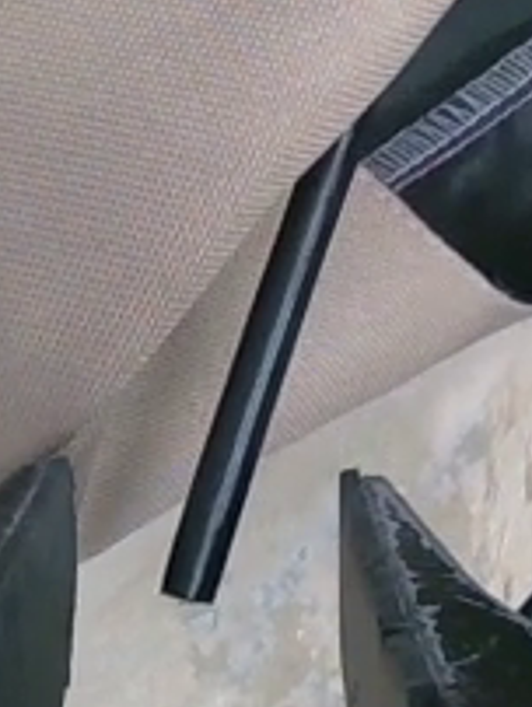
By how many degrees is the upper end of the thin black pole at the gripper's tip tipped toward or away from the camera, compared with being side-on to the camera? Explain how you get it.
Ends: upper [340, 131]; lower [181, 598]
Axis, lower to upper (right, down, forward): [0.32, -0.95, 0.02]
Result: 1 degree away from the camera
